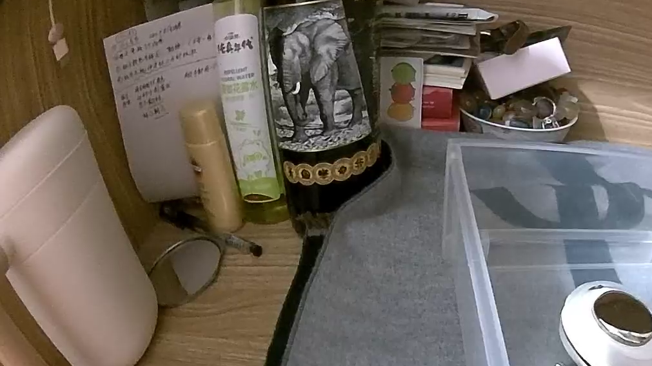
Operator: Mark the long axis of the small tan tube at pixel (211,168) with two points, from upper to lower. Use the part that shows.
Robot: (200,100) and (229,234)
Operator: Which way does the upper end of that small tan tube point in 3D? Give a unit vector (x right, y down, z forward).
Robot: (-0.11, -0.87, -0.48)
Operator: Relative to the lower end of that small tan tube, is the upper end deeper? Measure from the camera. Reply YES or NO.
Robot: NO
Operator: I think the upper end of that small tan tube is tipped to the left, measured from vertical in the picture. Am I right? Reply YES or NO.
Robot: YES
